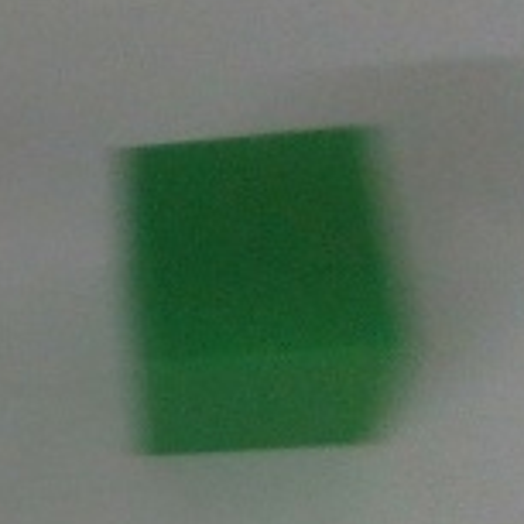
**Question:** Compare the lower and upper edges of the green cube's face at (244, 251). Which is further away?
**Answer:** The upper edge.

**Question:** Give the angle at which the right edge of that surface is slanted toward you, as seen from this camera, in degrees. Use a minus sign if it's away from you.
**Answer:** -4

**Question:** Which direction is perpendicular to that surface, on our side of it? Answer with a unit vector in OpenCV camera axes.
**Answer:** x=0.07, y=-0.48, z=-0.87

